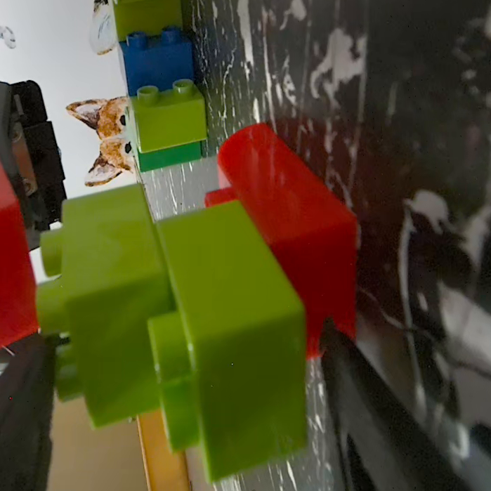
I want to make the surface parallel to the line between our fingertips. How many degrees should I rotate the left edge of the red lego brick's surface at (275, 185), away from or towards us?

Turn it 11° towards us

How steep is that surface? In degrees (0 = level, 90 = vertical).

85°

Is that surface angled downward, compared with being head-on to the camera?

Nope

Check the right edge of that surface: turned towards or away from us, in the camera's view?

Towards

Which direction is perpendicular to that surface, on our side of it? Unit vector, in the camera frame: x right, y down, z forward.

[-0.14, -0.78, -0.61]

